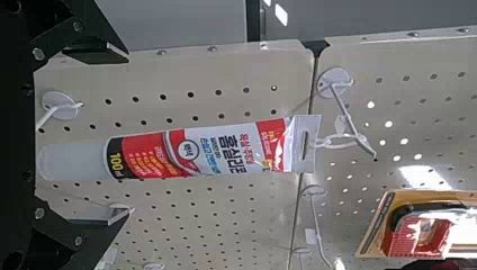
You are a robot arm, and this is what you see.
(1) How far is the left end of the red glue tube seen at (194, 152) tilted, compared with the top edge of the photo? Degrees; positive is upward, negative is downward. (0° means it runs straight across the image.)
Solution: -5
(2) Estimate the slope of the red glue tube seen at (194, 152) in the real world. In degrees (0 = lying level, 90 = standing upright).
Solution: 1 degree
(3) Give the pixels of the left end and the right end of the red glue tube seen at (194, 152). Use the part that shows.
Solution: (38, 167) and (322, 140)
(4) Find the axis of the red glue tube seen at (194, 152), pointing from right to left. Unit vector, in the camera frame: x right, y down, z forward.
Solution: (-1.00, 0.09, -0.01)
